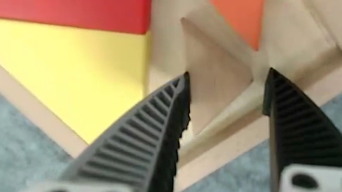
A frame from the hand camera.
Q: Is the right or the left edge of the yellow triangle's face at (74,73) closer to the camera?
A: right
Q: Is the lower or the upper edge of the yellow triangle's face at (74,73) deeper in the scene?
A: lower
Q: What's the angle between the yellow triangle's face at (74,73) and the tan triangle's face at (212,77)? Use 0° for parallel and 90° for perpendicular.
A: 6°
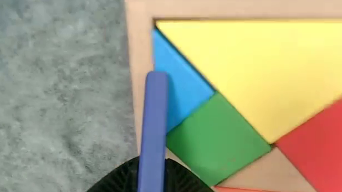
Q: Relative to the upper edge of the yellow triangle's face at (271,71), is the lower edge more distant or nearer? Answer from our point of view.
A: more distant
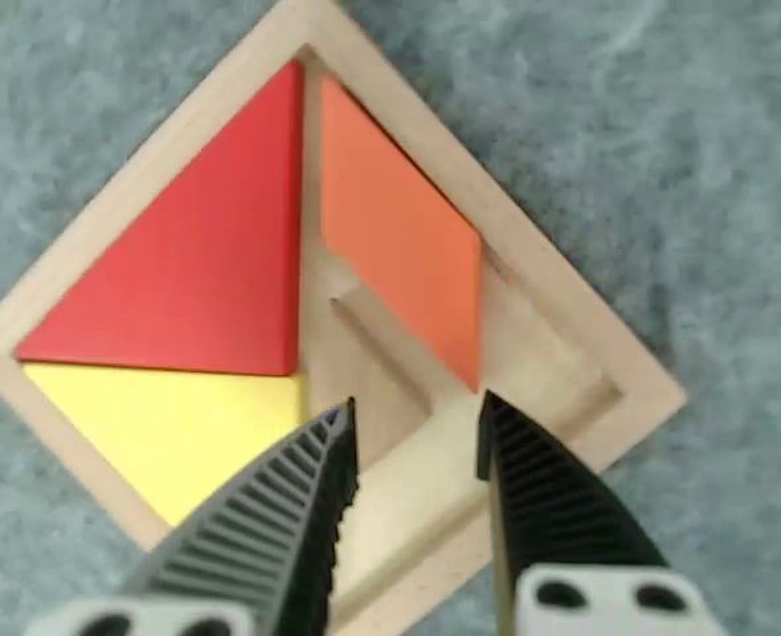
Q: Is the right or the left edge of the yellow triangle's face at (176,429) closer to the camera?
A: right
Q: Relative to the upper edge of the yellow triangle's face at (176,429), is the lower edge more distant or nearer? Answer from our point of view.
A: more distant
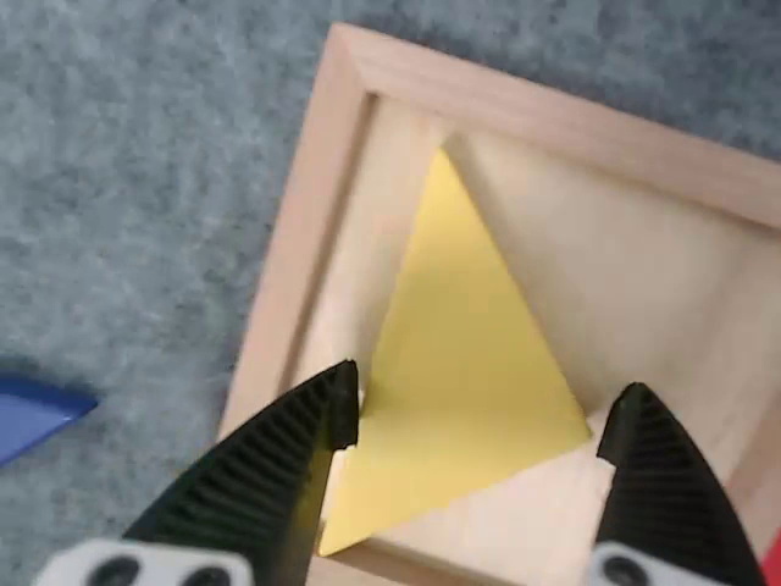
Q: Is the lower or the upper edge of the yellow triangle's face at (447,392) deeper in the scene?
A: lower
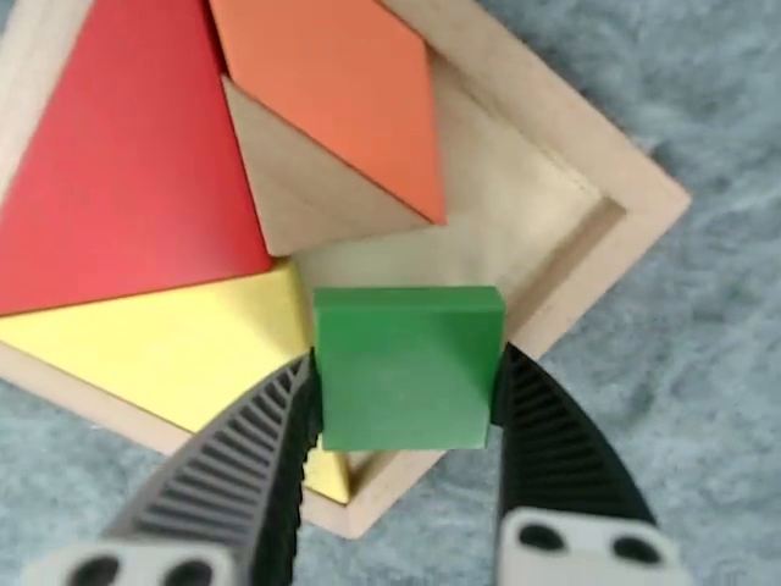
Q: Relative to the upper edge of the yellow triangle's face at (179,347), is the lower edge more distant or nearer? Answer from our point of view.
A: more distant
